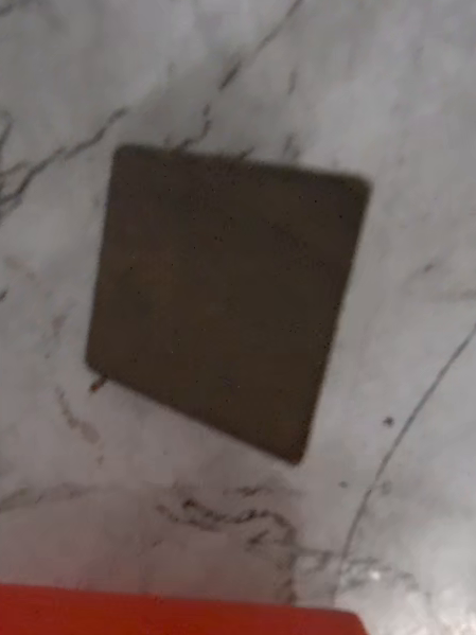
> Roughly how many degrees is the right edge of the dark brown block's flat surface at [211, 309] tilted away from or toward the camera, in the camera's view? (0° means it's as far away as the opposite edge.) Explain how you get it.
Normal (right, down, forward): [-0.61, -0.01, -0.79]
Result: 40° toward the camera
